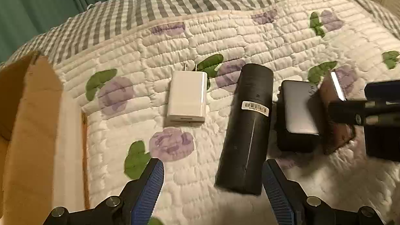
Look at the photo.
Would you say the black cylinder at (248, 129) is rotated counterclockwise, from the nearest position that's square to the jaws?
no
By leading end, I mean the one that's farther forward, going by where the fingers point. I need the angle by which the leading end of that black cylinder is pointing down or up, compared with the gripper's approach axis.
44 deg up
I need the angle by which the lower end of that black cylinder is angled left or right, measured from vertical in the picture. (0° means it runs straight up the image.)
10 deg left
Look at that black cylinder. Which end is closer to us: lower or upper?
the lower end
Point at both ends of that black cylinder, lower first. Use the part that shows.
(235, 193) and (258, 64)
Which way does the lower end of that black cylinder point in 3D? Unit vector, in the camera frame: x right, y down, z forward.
x=-0.26, y=0.84, z=-0.47
